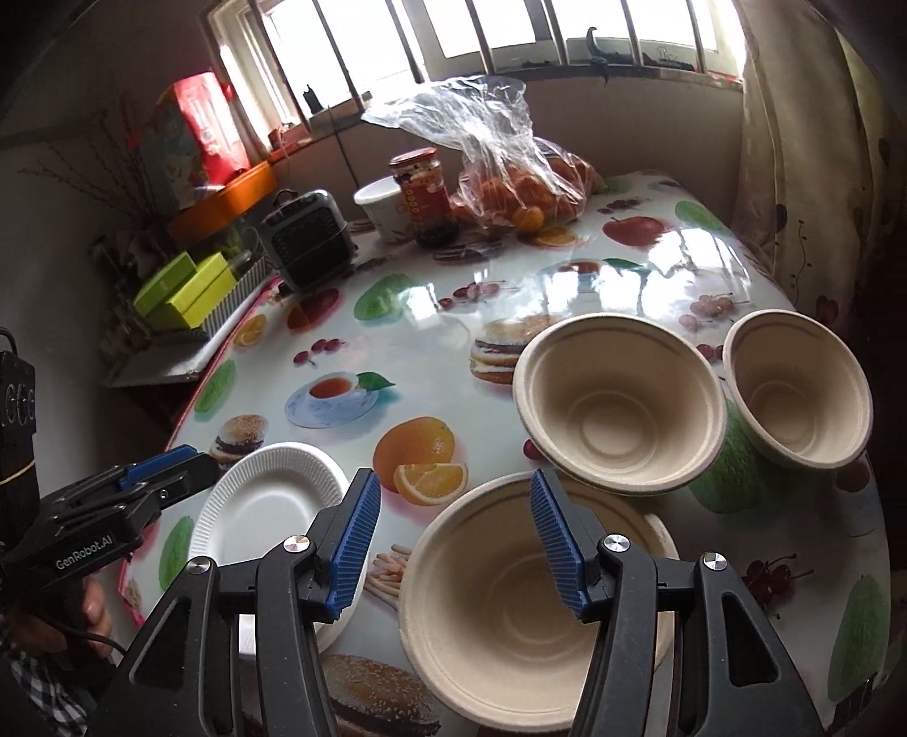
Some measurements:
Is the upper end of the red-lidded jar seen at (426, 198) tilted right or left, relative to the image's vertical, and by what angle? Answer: Left by 19 degrees
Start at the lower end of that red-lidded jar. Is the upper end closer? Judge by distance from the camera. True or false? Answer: True
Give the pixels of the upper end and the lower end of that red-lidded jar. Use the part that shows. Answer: (410, 151) and (442, 245)
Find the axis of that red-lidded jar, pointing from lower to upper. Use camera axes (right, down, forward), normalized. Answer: (-0.26, -0.67, -0.69)
